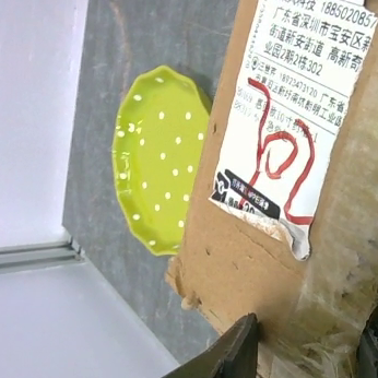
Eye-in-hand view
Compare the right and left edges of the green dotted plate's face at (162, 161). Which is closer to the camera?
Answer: The right edge
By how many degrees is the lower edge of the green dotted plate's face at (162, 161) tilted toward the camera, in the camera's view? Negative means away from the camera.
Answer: 0
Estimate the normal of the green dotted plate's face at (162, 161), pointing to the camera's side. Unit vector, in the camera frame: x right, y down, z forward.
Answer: x=-0.80, y=0.03, z=-0.60
